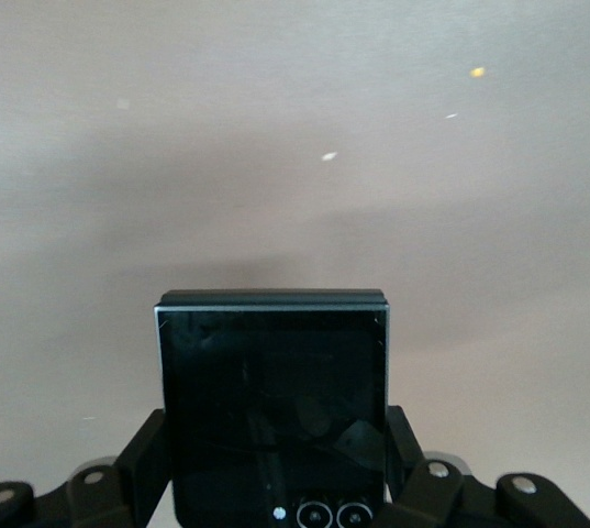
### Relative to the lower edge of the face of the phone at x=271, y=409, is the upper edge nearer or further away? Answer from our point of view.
Nearer

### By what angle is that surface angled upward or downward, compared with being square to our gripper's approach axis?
Down by 4 degrees

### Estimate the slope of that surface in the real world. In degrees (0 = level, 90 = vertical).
12 degrees

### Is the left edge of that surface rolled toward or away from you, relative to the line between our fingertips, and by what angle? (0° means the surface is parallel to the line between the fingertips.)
Away by 3 degrees

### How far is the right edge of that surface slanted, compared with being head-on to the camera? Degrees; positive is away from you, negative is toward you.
-7

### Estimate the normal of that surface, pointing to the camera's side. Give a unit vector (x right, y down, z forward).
[-0.06, 0.18, -0.98]

